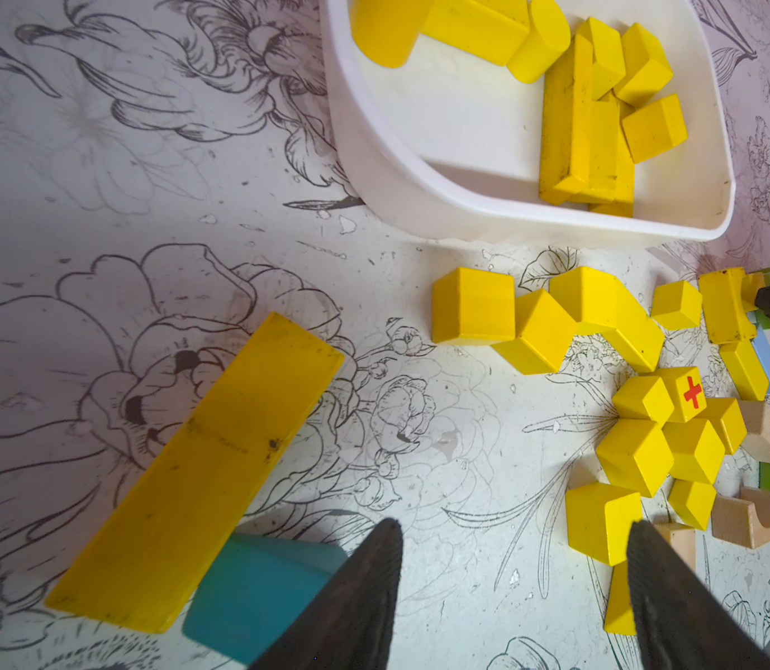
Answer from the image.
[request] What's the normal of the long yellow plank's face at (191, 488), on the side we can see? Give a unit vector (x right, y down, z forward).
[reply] (0.23, -0.14, -0.96)
